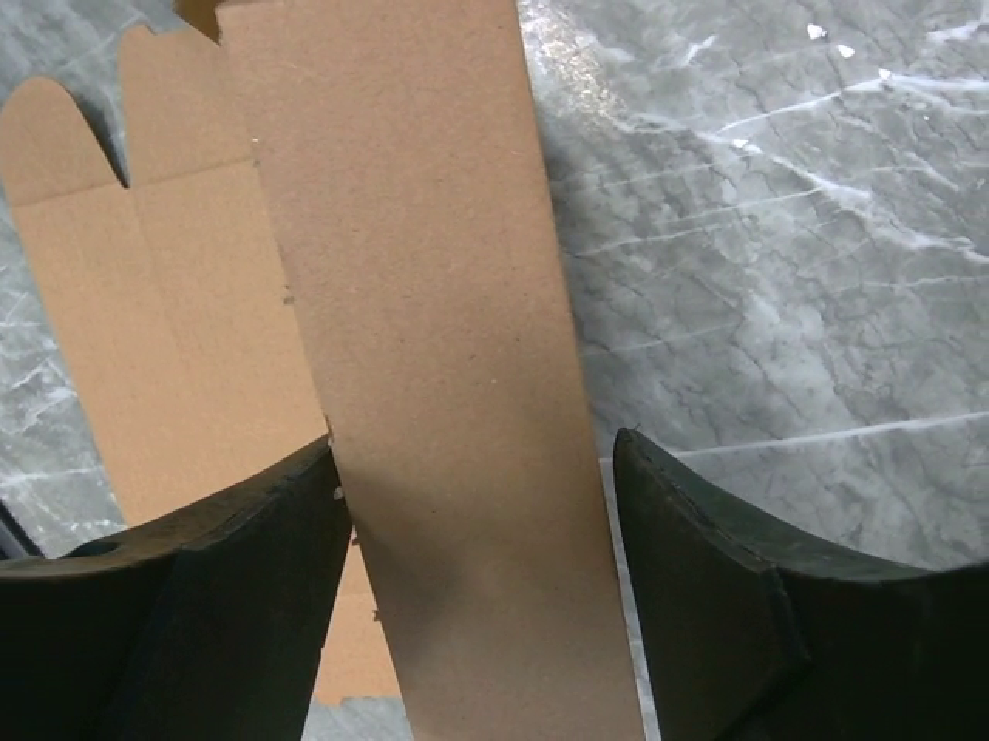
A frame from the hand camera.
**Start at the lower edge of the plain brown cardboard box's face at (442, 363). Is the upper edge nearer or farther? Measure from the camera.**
Nearer.

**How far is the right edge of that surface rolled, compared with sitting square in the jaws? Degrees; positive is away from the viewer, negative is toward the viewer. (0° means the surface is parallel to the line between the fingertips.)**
1

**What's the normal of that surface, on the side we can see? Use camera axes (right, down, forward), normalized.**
(-0.01, 0.23, -0.97)

